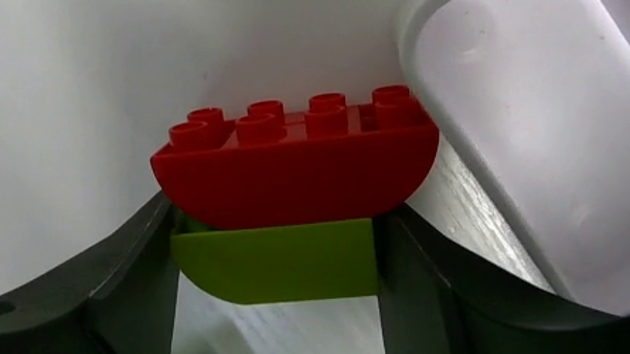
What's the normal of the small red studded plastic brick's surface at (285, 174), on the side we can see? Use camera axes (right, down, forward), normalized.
x=-0.05, y=0.43, z=-0.90
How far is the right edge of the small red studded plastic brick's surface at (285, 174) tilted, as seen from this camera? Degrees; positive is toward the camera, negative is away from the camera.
6
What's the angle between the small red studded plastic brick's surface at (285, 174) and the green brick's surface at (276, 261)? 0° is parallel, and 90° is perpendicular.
1 degree
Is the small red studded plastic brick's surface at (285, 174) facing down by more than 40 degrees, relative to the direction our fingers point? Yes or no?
no
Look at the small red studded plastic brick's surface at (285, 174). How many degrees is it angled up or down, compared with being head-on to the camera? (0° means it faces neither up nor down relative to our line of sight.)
25 degrees down
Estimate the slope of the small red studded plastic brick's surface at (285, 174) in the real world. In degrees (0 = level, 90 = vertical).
8 degrees
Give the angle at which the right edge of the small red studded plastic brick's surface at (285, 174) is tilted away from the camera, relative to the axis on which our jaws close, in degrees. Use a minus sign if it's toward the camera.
-6
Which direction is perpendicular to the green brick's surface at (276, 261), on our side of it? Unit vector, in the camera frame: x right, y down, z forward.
x=-0.04, y=0.43, z=-0.90
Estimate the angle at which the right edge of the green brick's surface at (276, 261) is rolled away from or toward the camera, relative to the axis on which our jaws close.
6 degrees toward
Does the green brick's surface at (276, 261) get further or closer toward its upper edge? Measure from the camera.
closer
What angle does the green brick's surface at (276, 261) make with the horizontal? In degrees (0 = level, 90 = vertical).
9 degrees
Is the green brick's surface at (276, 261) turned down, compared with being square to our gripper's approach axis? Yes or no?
no
